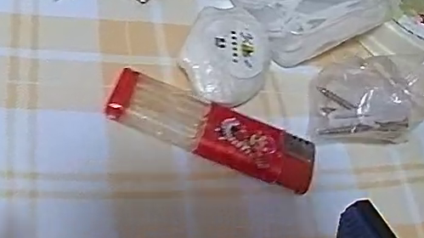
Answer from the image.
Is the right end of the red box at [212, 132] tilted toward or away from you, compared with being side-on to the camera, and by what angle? 3 deg away from me
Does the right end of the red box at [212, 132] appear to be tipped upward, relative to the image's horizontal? no
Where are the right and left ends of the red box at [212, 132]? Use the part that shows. [315, 174] and [109, 88]
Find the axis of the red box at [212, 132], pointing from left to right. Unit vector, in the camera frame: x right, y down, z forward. x=0.92, y=0.38, z=0.03
